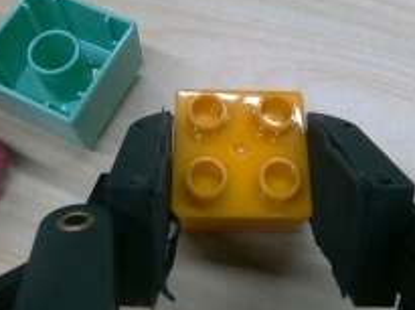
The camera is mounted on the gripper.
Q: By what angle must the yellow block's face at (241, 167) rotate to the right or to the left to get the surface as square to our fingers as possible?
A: Turn it 2 degrees to the right.
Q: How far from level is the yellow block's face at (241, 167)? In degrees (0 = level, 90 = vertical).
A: 2 degrees.
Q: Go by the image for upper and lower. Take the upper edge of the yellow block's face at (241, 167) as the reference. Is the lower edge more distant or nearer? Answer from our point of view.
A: Nearer.
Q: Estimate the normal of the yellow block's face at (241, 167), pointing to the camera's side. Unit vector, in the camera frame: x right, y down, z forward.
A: [-0.01, -0.34, -0.94]
